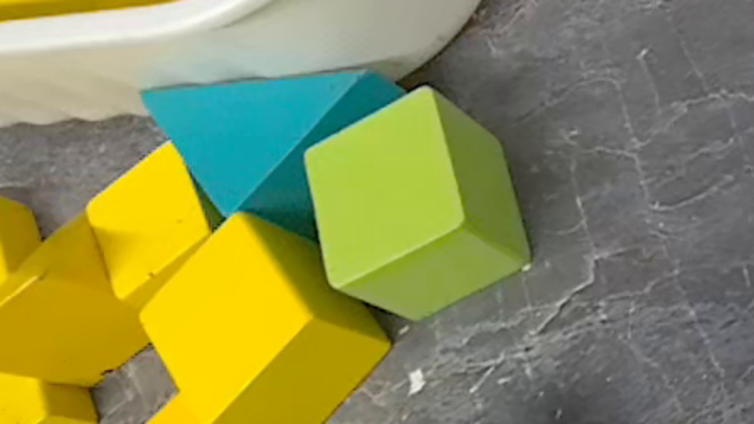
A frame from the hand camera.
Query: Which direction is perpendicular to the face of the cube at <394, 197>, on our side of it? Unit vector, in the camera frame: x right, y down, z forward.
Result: (-0.51, -0.27, -0.81)
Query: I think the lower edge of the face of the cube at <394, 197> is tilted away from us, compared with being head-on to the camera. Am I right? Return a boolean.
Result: False
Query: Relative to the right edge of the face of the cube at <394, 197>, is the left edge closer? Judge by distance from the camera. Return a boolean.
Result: False
